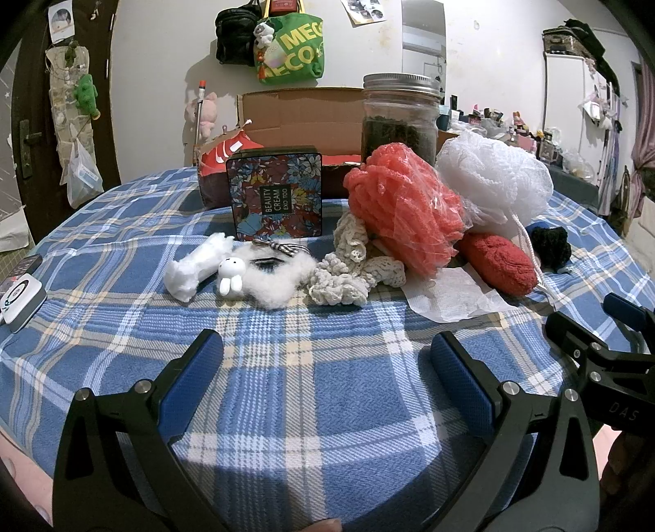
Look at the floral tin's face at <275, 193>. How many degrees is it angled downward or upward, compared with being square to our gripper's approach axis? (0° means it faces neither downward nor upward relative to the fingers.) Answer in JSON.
{"direction": "down", "degrees": 18}
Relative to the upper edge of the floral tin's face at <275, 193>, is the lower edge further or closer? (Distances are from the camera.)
Further.
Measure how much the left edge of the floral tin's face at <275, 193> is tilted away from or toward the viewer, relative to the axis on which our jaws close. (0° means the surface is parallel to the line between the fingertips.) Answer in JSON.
{"direction": "toward", "degrees": 7}
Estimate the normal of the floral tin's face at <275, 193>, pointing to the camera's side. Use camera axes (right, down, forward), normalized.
x=0.14, y=0.57, z=-0.81
